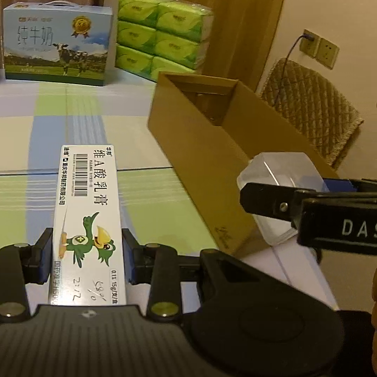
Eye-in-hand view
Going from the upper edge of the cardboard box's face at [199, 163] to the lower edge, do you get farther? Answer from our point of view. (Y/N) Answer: Y
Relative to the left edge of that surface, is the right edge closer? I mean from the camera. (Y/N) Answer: Y
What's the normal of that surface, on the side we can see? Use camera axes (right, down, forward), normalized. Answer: (-0.85, 0.13, -0.51)
